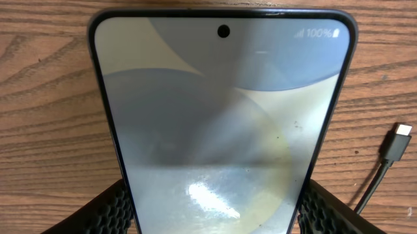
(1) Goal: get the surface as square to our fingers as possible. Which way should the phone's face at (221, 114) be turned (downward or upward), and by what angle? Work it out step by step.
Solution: Normal (right, down, forward): (0.00, 0.47, -0.88)
Fingers: (0.01, -0.44, 0.90)
Result: turn it up by 2°
